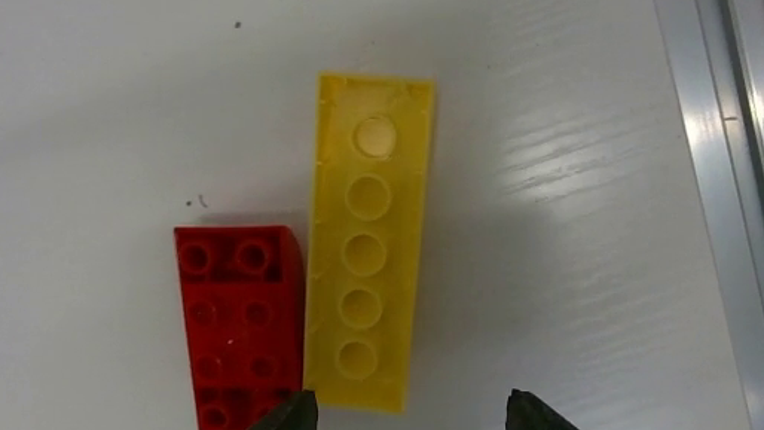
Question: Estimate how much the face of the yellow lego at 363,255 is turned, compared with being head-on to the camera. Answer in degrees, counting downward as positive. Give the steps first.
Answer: Normal (right, down, forward): x=-0.09, y=0.07, z=-0.99
Result: 8

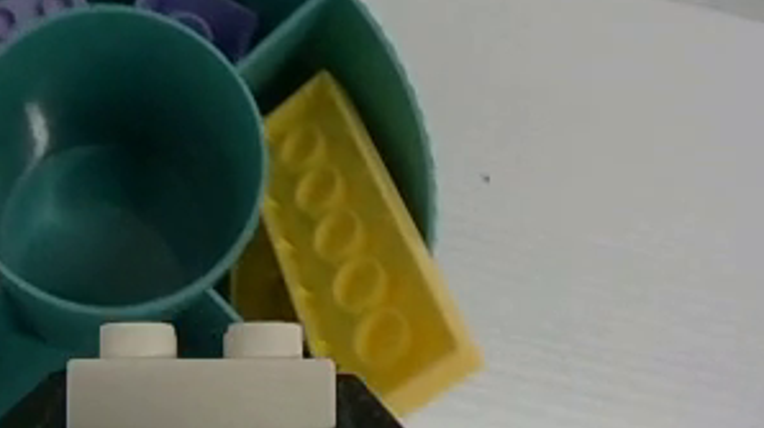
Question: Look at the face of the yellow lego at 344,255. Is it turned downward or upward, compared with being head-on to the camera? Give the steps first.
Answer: Normal (right, down, forward): x=-0.43, y=-0.55, z=-0.72
Result: up

